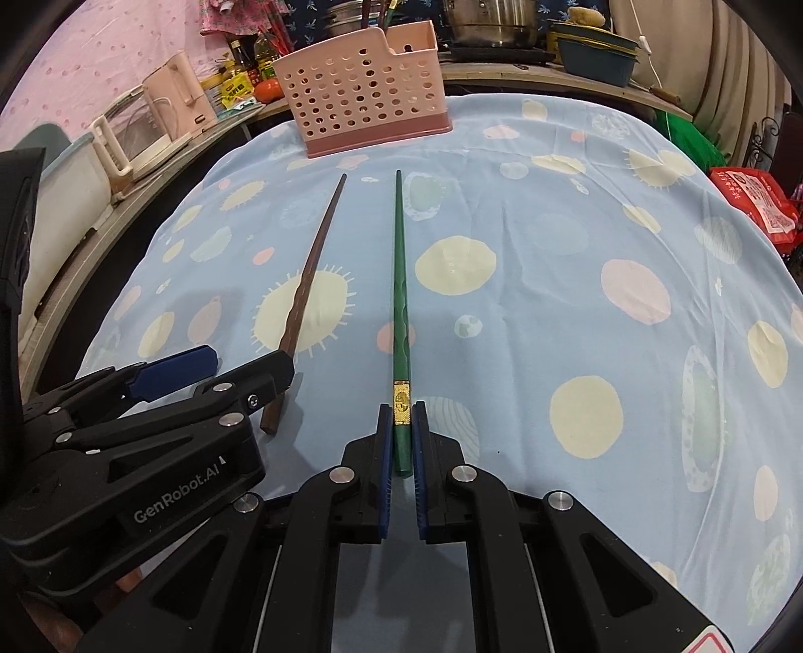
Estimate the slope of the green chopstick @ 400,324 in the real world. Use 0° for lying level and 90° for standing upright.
2°
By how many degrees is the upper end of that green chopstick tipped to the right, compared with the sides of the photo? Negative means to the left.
-1
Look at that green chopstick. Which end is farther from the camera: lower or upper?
upper
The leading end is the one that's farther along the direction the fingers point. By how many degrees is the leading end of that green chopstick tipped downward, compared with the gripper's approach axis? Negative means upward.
-39
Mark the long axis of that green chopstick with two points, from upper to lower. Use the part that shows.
398,170 and 403,478
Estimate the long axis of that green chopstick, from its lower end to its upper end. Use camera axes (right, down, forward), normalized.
(-0.01, -0.79, 0.62)
